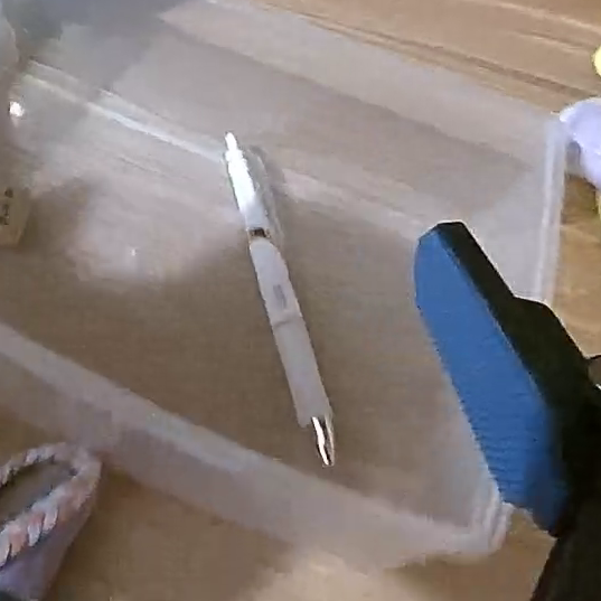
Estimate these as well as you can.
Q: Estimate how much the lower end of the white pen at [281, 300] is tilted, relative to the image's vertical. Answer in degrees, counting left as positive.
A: -16
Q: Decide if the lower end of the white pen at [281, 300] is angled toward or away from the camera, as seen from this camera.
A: Toward
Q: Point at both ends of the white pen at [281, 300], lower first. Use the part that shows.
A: [329, 466] and [231, 132]
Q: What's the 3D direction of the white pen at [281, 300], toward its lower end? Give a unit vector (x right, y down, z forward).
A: x=0.27, y=0.85, z=-0.46
